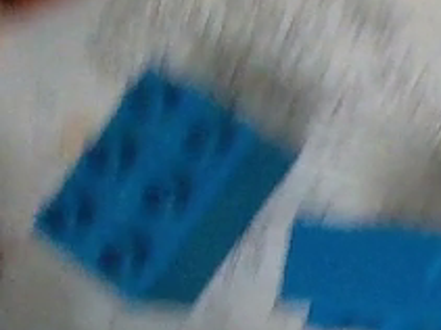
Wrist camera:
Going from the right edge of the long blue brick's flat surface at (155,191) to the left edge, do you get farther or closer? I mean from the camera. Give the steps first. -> Normal (right, down, forward): [-0.51, -0.21, -0.83]
Result: Farther
